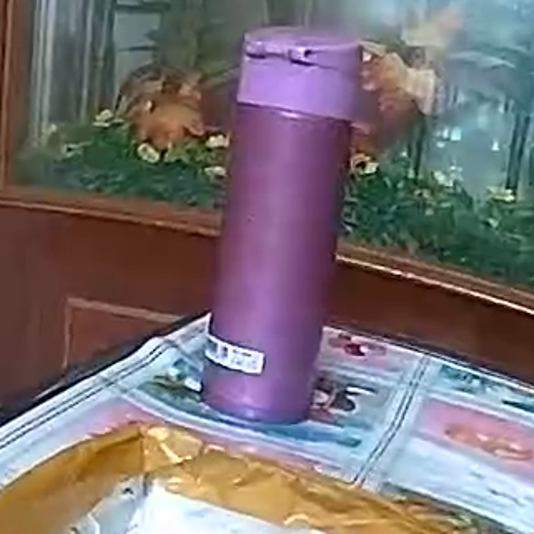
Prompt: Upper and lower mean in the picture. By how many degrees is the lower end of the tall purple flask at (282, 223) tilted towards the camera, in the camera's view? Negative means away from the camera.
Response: -6

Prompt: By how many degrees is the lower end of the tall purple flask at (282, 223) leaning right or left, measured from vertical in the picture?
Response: 8 degrees left

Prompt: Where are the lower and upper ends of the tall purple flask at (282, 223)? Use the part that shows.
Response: (252, 421) and (306, 27)

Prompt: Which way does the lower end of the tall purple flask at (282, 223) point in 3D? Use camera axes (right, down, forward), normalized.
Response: (-0.16, 0.98, 0.14)

